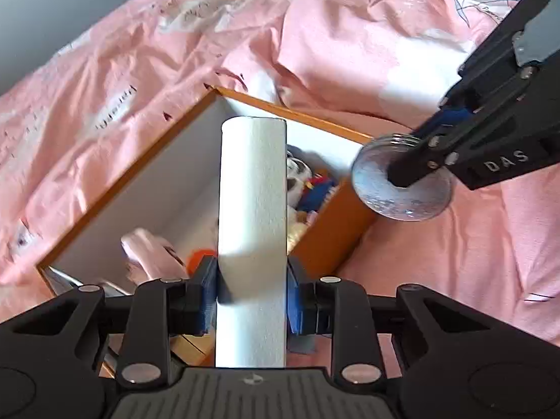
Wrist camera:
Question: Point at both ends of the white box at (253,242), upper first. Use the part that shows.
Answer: (249,116) and (256,367)

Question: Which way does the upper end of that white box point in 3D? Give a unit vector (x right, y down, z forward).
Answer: (-0.04, -0.98, 0.17)

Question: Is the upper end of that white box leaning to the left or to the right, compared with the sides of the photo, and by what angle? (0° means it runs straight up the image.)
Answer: left by 2°

